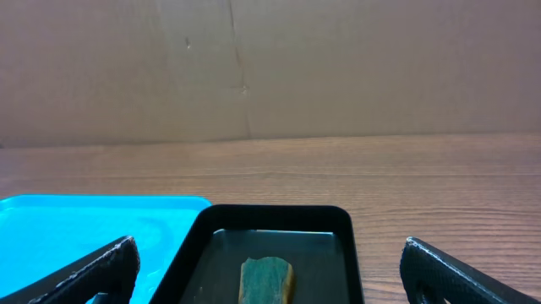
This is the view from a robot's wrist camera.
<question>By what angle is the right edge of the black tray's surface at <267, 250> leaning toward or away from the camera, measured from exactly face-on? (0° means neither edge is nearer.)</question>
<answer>7° toward the camera</answer>
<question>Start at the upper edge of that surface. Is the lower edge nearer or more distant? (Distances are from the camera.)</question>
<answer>nearer</answer>
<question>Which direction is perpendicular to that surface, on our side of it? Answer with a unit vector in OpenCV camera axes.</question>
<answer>(-0.08, -0.89, -0.44)</answer>
